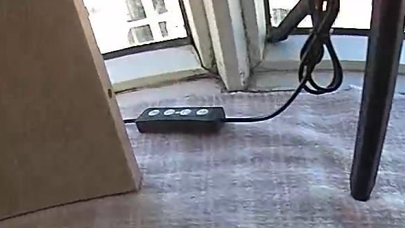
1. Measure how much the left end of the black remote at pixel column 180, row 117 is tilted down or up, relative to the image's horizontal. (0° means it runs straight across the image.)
2° down.
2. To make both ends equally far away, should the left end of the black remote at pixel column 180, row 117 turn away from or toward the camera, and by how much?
Turn it 18° toward the camera.
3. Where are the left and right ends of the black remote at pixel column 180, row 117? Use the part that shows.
column 134, row 120 and column 225, row 116
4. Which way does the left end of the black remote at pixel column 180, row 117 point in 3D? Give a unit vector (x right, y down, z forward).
[-0.97, 0.02, 0.25]
